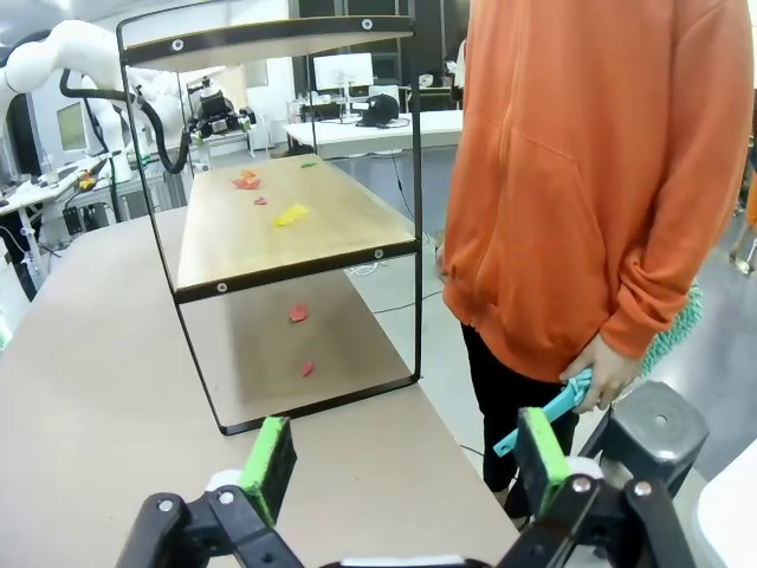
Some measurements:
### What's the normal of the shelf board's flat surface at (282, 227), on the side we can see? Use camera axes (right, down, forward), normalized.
(-0.04, -0.86, -0.50)

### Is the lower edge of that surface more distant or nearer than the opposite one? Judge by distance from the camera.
nearer

